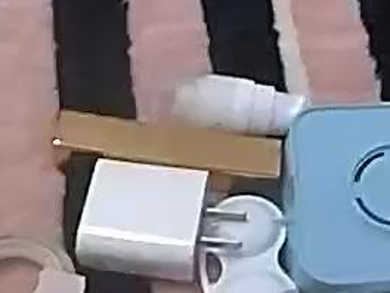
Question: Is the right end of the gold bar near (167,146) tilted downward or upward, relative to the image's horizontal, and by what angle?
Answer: Downward by 8 degrees.

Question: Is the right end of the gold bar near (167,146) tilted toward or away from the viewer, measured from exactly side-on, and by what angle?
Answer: Away from the viewer by 2 degrees.

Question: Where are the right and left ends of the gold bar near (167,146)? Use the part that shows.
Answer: (280,160) and (54,127)

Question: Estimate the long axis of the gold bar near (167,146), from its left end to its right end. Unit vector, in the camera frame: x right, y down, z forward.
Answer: [0.99, 0.15, 0.06]

